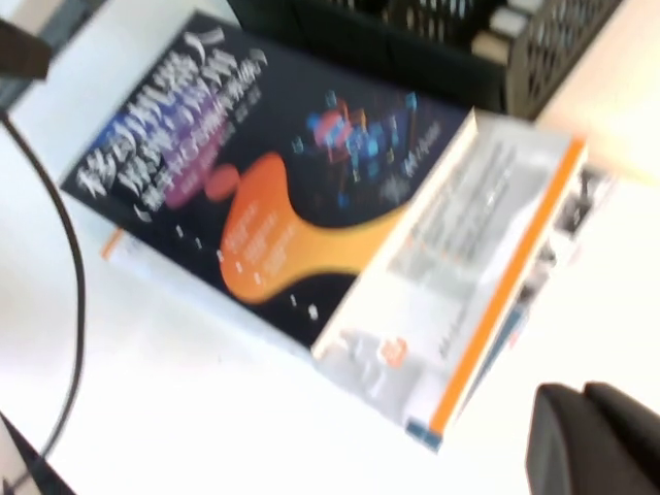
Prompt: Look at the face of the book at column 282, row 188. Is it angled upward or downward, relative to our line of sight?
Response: upward

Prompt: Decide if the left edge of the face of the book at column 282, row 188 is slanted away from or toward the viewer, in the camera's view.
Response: away from the viewer

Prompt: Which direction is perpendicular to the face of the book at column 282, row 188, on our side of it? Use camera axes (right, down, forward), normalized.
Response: (-0.29, -0.38, -0.88)

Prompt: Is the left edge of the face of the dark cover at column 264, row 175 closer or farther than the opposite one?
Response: farther

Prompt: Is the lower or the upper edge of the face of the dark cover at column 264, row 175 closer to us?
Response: the lower edge

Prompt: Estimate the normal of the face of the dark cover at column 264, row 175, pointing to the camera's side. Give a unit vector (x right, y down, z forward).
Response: (-0.29, -0.38, -0.88)

